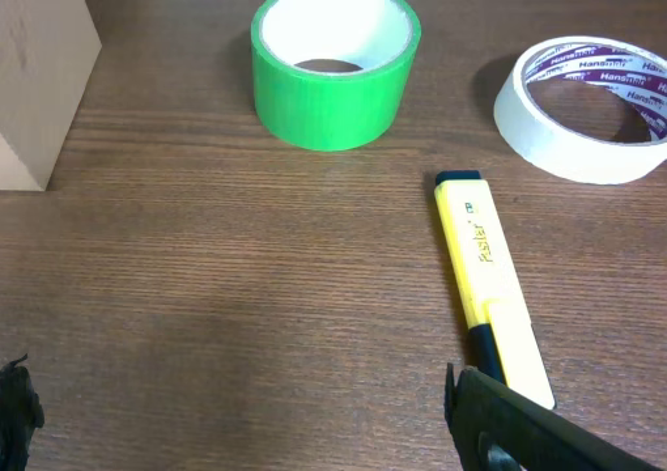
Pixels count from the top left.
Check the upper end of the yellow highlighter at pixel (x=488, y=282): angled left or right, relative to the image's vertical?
Left.
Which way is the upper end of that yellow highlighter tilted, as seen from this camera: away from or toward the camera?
Away.
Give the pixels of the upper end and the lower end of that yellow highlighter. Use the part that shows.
(x=455, y=168) and (x=525, y=410)
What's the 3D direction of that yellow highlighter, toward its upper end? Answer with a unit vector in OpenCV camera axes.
(-0.08, -0.86, 0.51)
